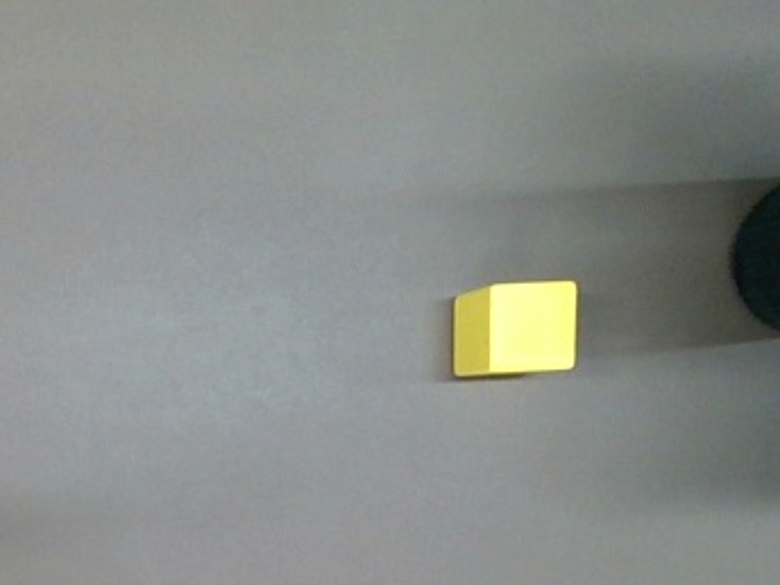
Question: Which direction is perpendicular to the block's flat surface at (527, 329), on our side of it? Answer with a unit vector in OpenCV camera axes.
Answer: [0.35, -0.10, -0.93]

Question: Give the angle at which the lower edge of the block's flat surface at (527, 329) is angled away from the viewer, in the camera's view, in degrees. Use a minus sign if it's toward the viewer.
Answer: -3

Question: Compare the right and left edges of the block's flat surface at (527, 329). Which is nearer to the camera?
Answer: left

